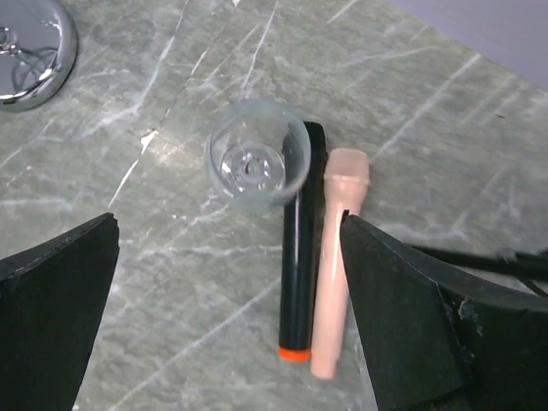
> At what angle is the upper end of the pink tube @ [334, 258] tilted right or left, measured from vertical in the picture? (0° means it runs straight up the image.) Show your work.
Ends: upper [344, 148]; lower [323, 378]
Result: 5° right
